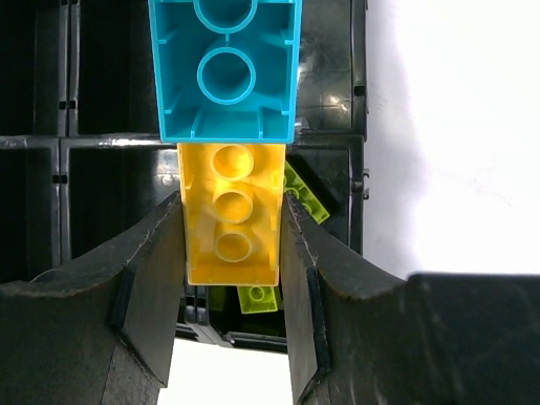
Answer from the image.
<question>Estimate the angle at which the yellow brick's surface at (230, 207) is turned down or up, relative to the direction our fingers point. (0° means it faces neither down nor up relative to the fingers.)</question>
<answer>Up by 30 degrees.</answer>
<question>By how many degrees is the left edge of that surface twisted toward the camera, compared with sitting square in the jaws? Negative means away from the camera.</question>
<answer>3</answer>
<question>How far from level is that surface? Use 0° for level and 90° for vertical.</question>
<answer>28 degrees.</answer>
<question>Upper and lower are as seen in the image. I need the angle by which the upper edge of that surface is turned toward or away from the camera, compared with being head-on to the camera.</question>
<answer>Toward by 28 degrees.</answer>
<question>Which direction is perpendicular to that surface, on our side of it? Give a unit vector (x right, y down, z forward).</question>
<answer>x=0.08, y=0.46, z=-0.88</answer>
